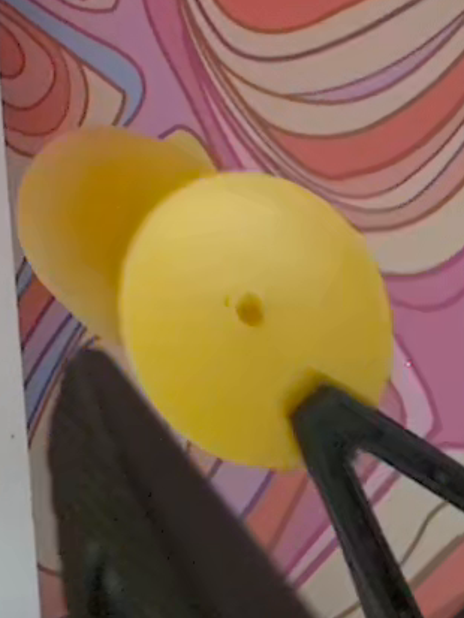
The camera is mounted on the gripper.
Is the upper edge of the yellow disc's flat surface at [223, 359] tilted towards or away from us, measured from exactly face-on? Towards.
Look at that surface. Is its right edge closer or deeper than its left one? Deeper.
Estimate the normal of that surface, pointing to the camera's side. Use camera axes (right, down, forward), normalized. [0.30, 0.21, -0.93]
